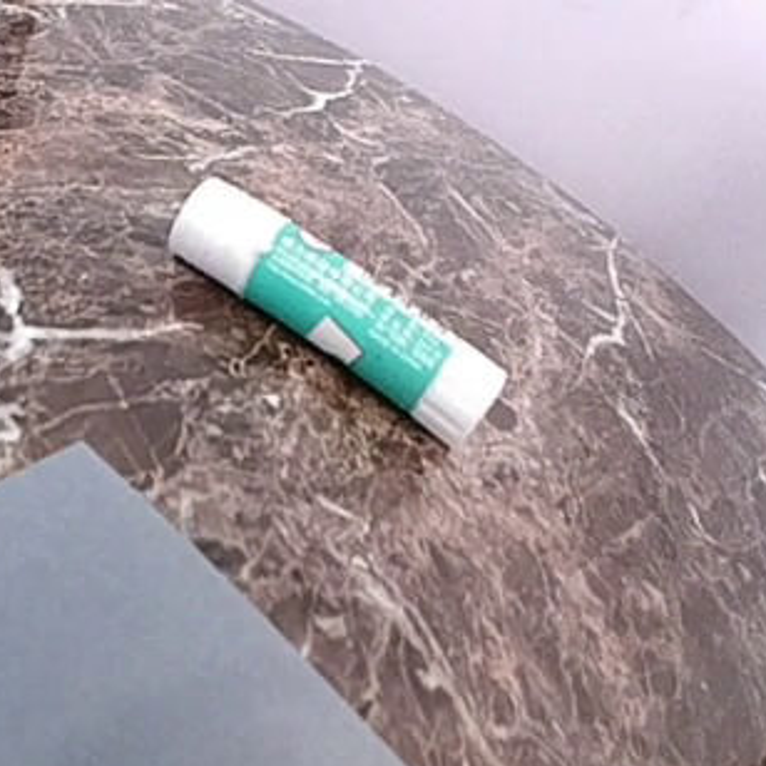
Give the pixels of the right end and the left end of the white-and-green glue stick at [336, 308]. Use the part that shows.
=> [483, 419] and [183, 207]
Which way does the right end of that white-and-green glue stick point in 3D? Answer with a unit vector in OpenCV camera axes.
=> (0.81, 0.59, -0.03)
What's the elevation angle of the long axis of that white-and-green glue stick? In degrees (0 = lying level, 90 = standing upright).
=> 1°
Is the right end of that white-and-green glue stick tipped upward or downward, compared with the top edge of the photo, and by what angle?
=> Downward by 35°
